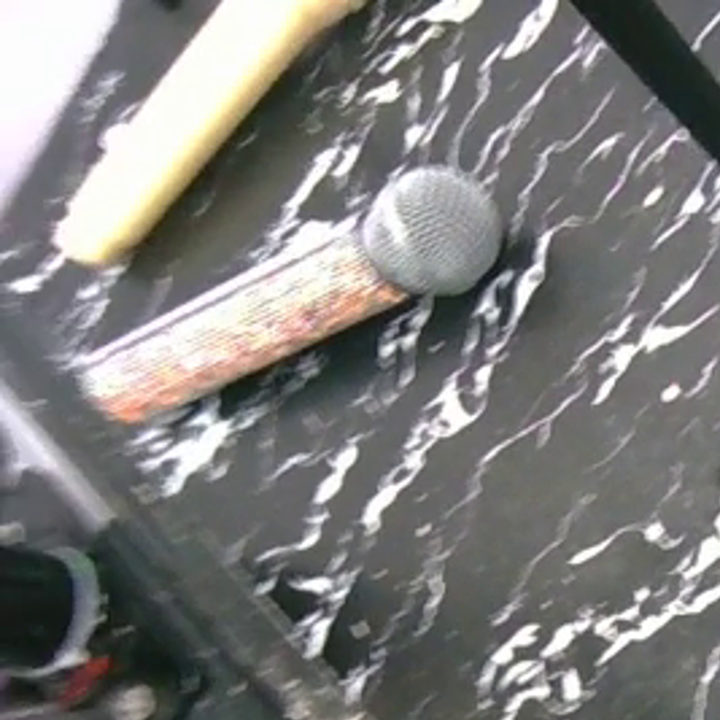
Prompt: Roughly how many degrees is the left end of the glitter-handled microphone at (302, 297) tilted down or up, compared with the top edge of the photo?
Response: 26° down

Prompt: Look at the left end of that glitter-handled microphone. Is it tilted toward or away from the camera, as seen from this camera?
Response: Away

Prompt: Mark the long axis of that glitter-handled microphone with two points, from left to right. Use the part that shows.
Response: (91, 402) and (493, 202)

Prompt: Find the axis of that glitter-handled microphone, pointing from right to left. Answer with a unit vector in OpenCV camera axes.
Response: [-0.68, 0.36, 0.64]

